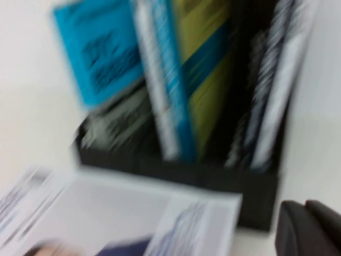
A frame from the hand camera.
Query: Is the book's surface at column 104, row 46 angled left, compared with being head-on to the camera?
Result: no
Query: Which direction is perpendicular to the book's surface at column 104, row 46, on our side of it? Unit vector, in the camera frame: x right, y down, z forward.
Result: (0.82, 0.16, -0.55)
